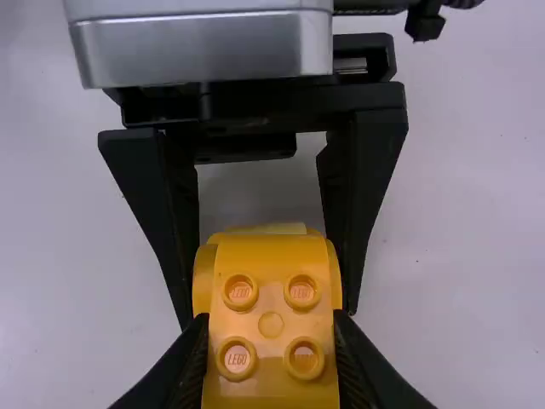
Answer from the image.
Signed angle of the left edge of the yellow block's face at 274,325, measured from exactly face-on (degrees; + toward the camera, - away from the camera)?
2
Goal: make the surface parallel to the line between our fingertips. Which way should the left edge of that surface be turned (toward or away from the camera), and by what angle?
Turn it 2° away from the camera
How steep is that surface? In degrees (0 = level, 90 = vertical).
7°
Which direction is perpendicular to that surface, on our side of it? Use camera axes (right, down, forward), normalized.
[0.02, -0.45, -0.89]
